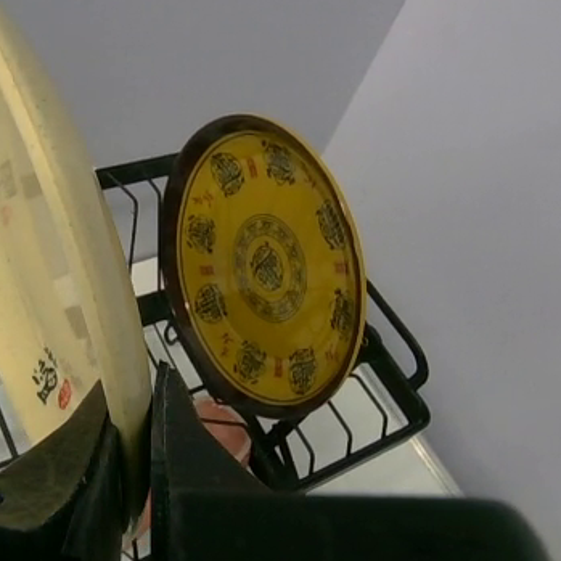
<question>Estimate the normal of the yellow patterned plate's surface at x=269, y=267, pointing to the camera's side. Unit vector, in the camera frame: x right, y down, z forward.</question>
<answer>(-0.73, 0.18, -0.66)</answer>
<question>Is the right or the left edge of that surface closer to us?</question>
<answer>Right.</answer>
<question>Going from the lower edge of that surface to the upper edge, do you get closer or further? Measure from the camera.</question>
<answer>Closer.</answer>
